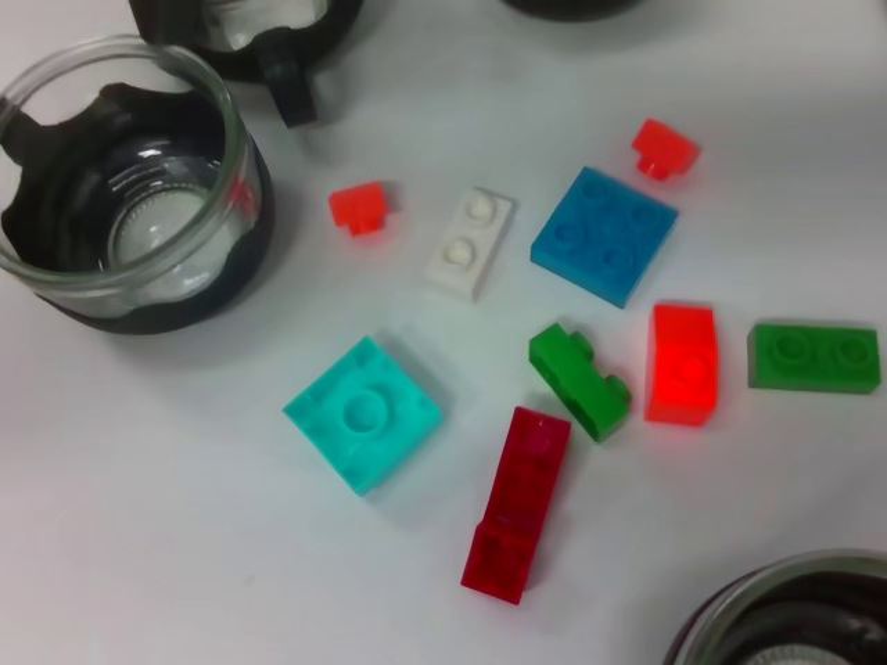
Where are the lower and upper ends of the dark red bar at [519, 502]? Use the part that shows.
[489, 595] and [548, 414]
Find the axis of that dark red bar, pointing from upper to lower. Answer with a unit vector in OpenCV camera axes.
x=-0.34, y=0.89, z=-0.31
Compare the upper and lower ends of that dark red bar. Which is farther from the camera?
the upper end
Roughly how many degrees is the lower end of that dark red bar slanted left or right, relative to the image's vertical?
left by 18°
